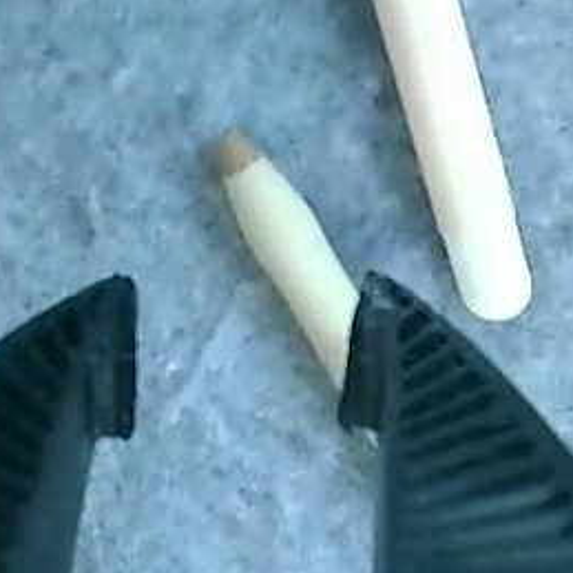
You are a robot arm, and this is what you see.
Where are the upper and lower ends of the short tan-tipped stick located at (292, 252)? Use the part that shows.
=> (226, 133) and (361, 376)
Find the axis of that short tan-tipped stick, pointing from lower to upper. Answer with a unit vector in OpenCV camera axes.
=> (-0.47, -0.84, -0.25)
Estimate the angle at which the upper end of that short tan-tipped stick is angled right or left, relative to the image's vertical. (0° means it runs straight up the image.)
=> 29° left.
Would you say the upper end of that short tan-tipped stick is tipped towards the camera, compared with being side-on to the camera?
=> Yes.
